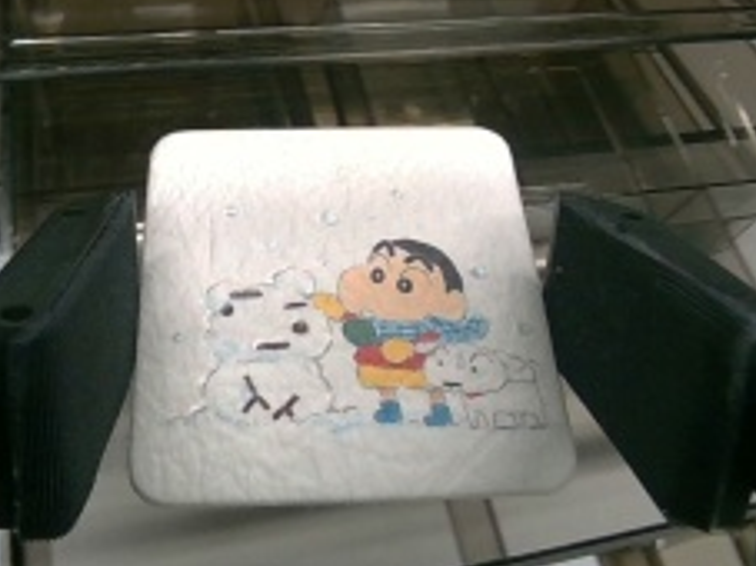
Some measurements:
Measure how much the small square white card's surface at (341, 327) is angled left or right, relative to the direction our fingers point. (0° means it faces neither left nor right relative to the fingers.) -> 2 deg right
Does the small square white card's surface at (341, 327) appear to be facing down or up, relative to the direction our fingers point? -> Up
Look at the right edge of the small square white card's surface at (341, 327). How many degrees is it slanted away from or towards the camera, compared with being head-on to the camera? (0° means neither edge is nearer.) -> 5 deg away
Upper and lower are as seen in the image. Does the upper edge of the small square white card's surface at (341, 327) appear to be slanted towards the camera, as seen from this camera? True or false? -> False
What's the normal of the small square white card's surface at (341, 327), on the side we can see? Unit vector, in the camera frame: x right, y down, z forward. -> [0.12, -0.35, -0.93]
